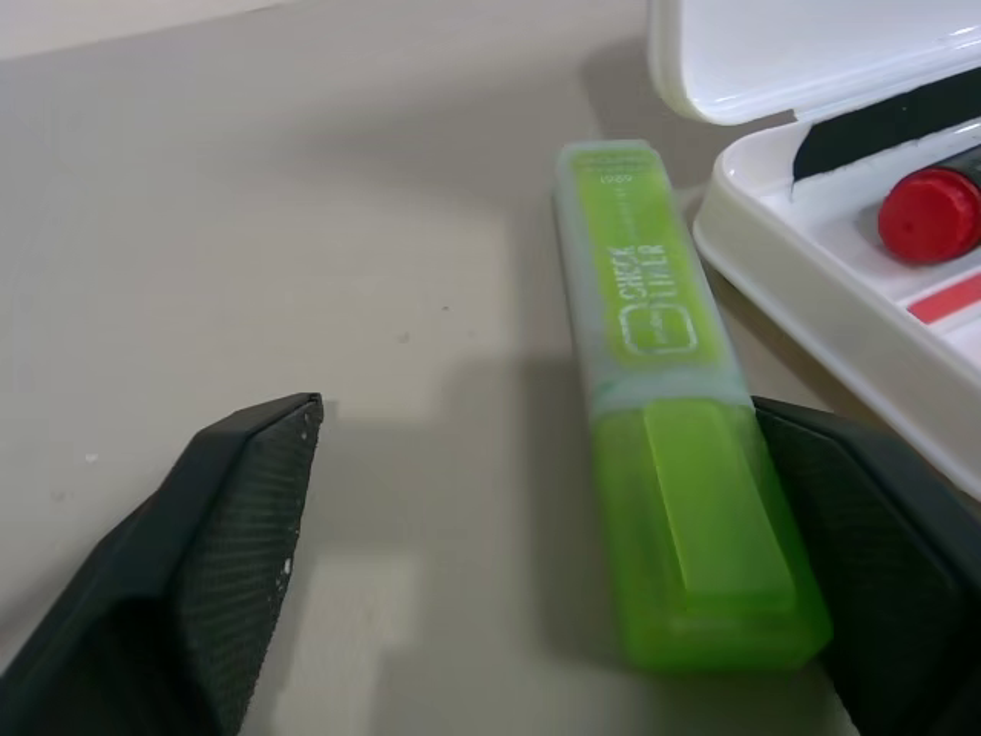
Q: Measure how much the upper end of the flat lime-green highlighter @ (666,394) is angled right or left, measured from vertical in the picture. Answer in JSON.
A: {"direction": "left", "degrees": 15}
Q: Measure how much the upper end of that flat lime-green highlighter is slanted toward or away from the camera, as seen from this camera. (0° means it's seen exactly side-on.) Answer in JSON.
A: {"direction": "away", "degrees": 44}
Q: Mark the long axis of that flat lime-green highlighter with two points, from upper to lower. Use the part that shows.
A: (595,138) and (739,674)
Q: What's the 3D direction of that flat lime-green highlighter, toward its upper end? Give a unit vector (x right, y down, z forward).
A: x=-0.03, y=-0.76, z=0.65
